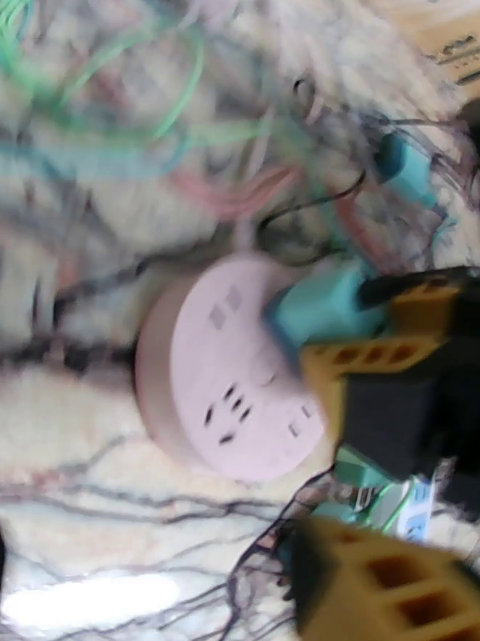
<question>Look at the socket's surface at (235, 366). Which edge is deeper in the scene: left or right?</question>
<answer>right</answer>
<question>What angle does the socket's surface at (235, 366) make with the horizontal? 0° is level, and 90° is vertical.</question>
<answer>1 deg</answer>
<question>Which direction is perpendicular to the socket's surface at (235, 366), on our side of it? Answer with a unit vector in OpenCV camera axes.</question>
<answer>x=0.66, y=-0.13, z=-0.74</answer>
